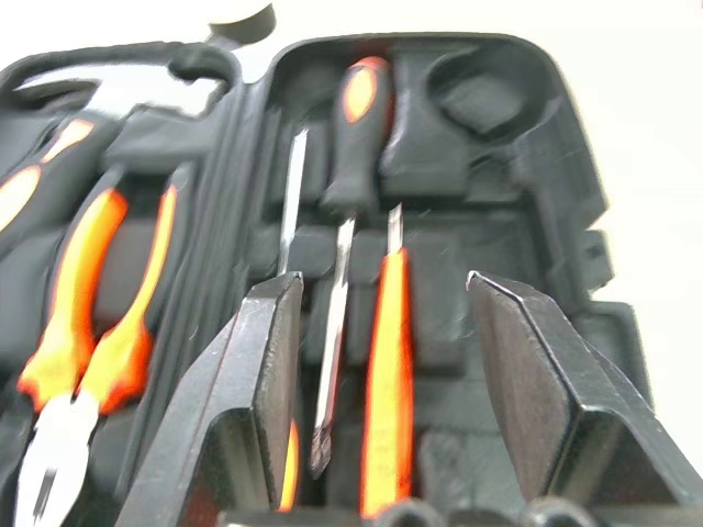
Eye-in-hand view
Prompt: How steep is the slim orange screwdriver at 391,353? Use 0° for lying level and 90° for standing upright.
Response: 0°

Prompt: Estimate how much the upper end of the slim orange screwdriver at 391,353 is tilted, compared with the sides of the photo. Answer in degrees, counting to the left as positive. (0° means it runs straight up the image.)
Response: -2

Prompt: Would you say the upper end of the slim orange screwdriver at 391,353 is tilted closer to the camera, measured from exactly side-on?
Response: No

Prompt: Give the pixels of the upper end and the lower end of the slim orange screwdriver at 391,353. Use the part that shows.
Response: 396,205 and 385,519

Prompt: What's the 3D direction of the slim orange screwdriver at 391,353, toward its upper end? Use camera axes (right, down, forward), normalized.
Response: [0.08, -0.88, 0.48]

